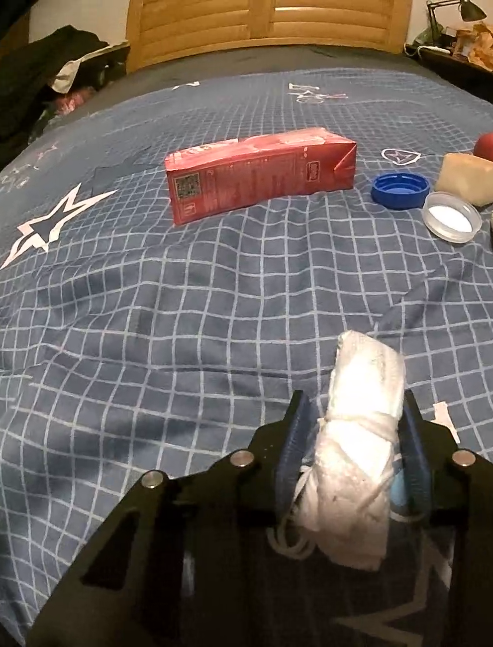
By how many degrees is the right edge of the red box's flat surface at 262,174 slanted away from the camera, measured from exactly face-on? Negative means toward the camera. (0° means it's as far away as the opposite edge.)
15
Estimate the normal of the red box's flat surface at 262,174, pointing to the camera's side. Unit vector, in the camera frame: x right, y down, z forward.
(0.25, 0.48, -0.84)
